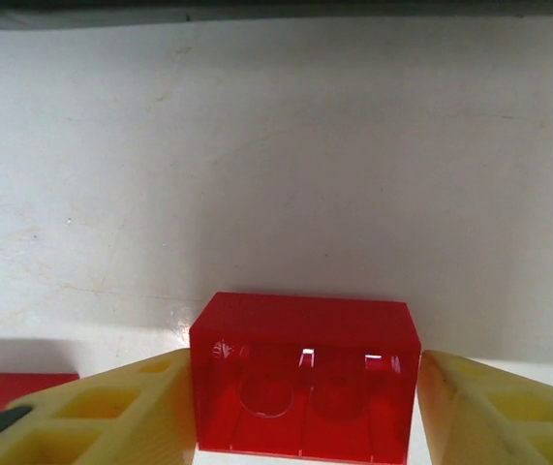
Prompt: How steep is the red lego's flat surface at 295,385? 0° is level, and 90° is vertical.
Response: 3°

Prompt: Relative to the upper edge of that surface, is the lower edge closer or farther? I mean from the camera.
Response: farther

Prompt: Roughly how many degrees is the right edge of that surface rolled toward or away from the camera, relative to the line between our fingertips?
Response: toward the camera by 4°

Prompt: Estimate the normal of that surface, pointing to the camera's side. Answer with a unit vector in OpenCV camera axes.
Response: [-0.15, 0.23, -0.96]

